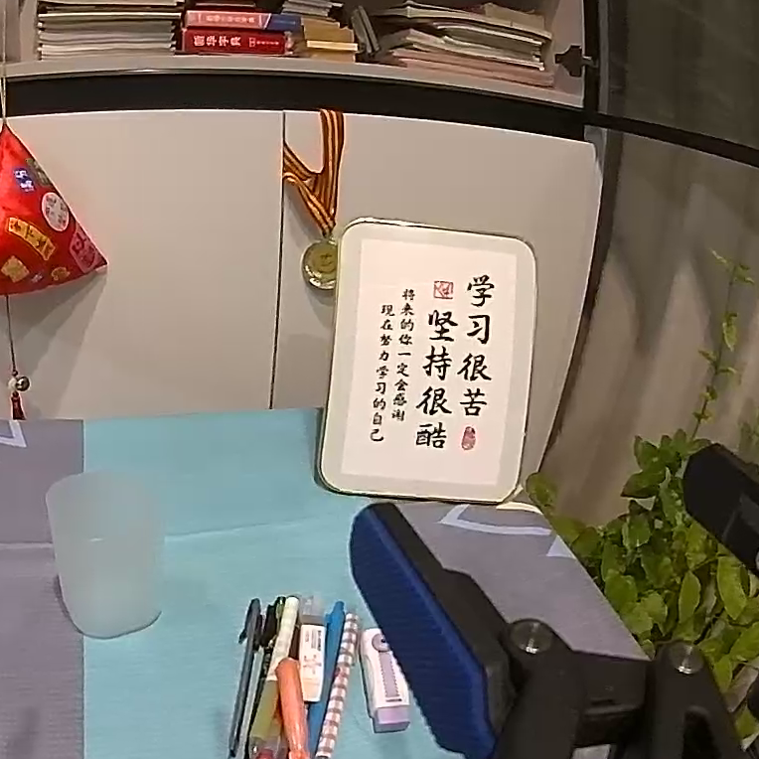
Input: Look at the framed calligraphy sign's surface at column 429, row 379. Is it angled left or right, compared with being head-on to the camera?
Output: right
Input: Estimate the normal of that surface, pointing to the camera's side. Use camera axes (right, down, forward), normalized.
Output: (0.13, 0.03, -0.99)
